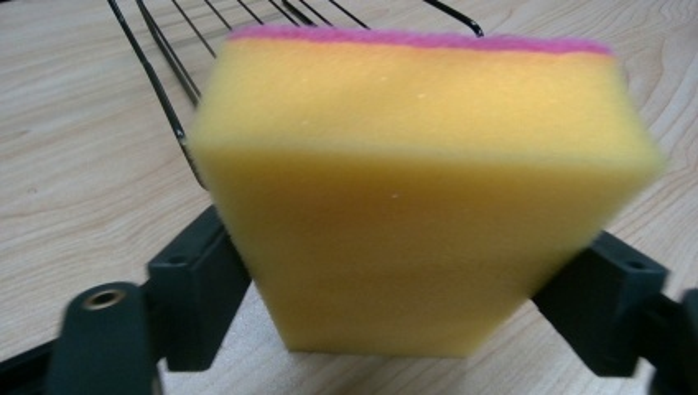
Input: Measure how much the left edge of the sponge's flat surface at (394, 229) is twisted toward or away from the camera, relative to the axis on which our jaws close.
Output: Away from the camera by 2°
